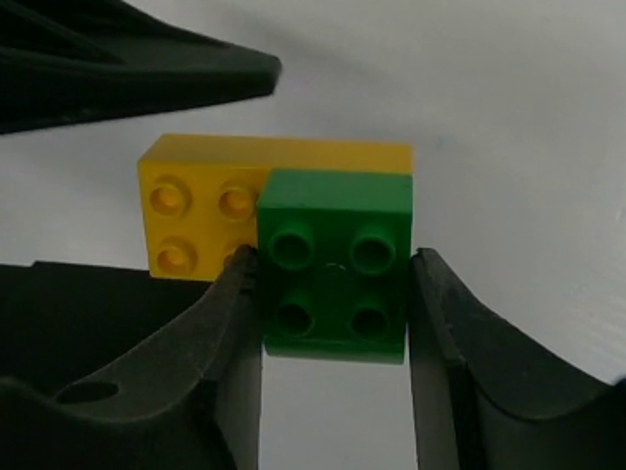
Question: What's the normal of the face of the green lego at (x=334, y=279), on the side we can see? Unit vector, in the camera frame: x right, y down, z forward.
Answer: (-0.11, 0.44, -0.89)

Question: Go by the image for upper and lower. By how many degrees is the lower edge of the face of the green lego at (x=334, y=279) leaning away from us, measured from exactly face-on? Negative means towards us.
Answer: 30

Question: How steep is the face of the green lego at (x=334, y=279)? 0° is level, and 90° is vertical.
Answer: 25°

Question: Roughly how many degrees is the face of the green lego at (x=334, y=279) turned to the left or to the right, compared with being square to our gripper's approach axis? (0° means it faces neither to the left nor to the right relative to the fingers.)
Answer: 4° left

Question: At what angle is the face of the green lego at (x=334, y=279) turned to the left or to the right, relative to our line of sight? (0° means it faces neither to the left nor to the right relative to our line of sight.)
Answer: 5° left

